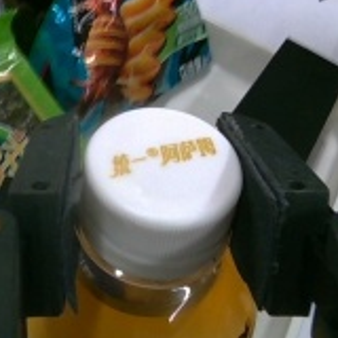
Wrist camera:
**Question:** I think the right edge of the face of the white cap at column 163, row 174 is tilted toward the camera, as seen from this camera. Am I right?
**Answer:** no

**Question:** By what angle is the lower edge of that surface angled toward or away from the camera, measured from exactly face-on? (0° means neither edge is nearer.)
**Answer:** toward by 38°

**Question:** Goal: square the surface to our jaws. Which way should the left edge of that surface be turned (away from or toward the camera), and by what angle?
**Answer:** turn it away from the camera by 2°

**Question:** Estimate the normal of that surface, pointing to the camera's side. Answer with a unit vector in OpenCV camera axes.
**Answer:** [0.13, -0.62, -0.78]

